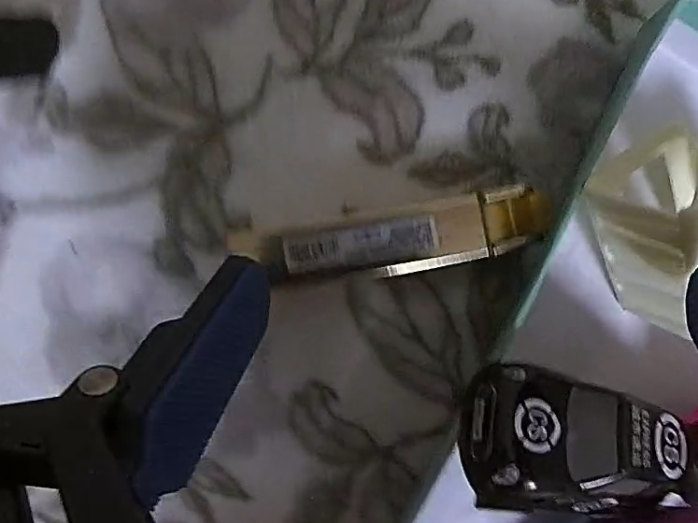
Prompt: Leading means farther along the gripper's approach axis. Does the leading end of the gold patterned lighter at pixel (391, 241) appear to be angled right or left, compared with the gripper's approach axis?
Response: Right.

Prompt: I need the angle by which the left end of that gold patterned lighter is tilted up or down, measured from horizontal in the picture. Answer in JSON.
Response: {"direction": "down", "degrees": 9}

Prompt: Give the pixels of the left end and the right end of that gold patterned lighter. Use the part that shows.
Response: (231, 262) and (550, 212)

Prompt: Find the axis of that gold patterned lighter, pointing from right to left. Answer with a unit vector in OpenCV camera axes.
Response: (-0.99, 0.16, 0.00)

